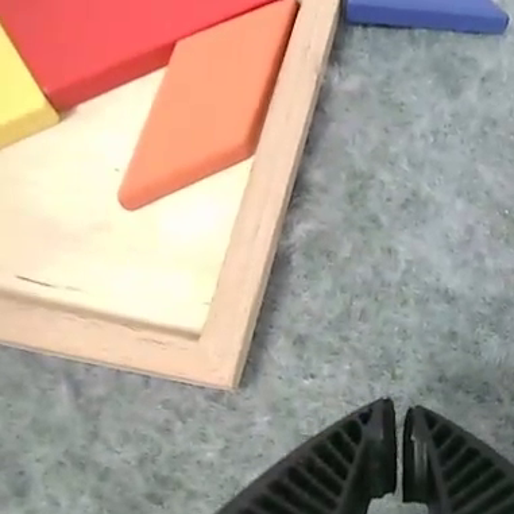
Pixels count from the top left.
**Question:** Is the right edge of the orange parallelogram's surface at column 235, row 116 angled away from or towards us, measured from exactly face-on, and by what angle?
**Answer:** Towards by 13°.

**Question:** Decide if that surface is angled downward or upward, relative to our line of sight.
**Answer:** Up.

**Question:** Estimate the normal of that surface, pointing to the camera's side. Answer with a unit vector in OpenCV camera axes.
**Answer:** (-0.18, -0.29, -0.94)

